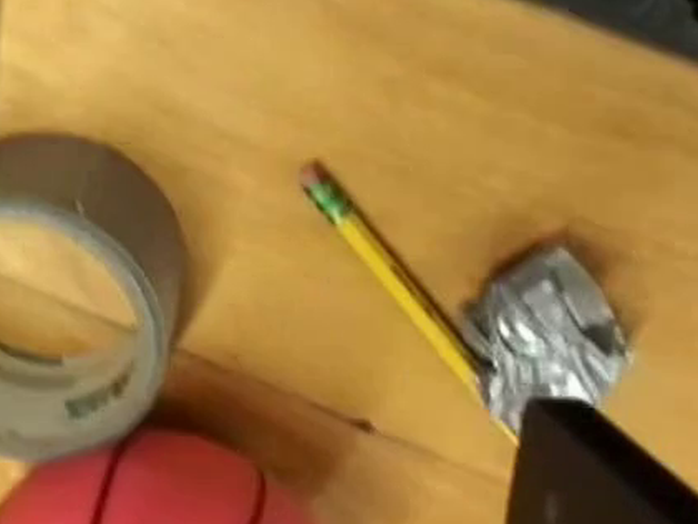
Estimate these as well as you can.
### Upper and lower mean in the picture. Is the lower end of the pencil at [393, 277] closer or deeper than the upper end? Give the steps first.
Ends: lower [488, 393]; upper [304, 167]
Axis, upper to lower (right, down, forward): x=0.57, y=0.73, z=0.38
Result: deeper

